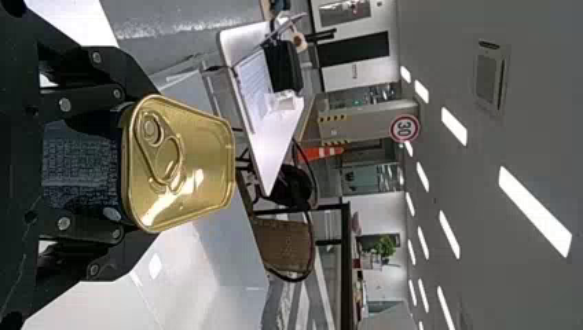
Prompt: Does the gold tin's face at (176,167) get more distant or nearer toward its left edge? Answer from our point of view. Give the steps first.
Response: Normal (right, down, forward): [0.92, -0.03, -0.40]
Result: nearer

